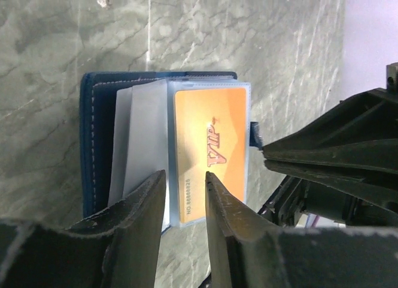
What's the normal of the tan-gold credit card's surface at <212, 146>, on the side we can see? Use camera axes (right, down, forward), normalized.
[0.58, 0.20, -0.79]
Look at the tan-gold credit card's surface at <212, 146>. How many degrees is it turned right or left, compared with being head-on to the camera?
Right by 40 degrees
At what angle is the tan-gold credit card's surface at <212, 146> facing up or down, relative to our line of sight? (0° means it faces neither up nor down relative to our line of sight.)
Down by 15 degrees
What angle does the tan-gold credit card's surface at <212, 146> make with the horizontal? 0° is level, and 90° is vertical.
14 degrees
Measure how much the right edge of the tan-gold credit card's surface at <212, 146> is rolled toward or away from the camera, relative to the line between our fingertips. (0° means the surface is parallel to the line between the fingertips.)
Away by 35 degrees
